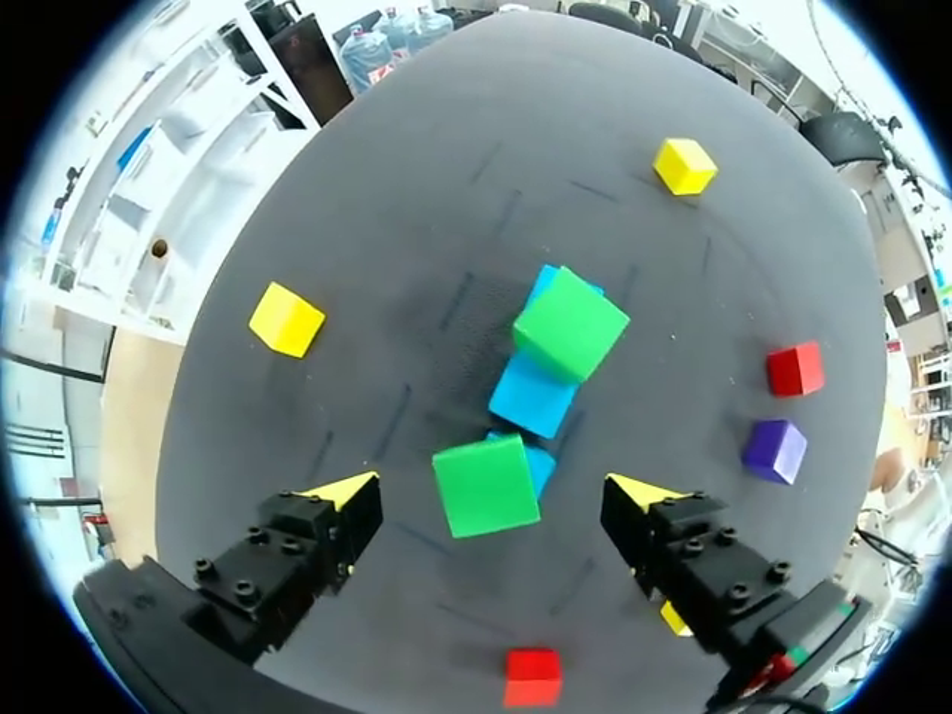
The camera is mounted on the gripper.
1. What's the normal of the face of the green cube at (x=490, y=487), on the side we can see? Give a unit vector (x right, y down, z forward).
[-0.09, -0.18, -0.98]
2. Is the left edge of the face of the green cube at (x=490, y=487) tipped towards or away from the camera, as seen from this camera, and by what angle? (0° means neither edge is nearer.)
3° away from the camera
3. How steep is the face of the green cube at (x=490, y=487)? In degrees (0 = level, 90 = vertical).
1°
